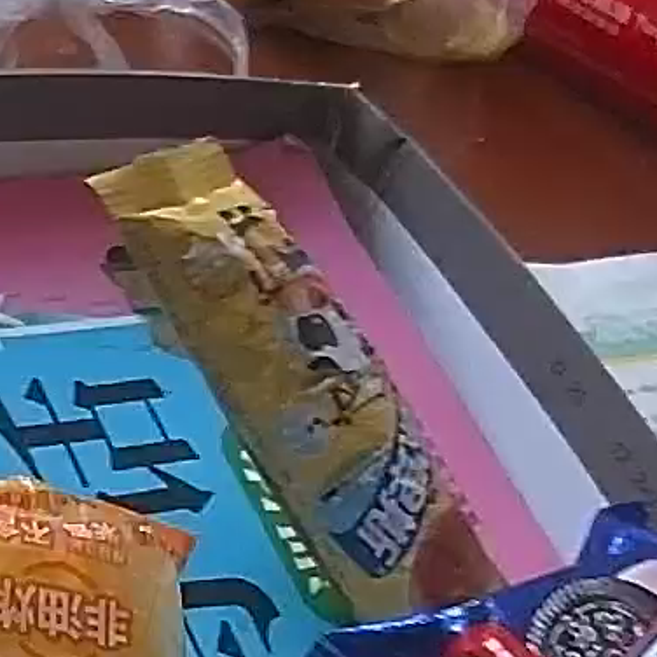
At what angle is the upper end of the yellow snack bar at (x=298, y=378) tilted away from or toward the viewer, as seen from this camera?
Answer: 4 degrees away.
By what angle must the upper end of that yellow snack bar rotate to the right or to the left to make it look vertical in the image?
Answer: Turn it 32 degrees right.
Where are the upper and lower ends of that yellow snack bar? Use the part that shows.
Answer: (x=143, y=141) and (x=441, y=622)
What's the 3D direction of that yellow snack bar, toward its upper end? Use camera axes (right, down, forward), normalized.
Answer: [-0.53, -0.84, 0.08]
